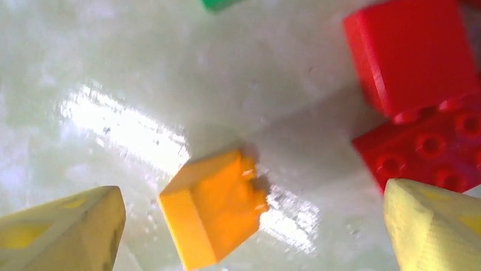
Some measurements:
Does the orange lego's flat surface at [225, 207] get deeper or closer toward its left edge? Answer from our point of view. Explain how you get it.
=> Normal (right, down, forward): x=0.61, y=-0.05, z=-0.79
Result: Closer
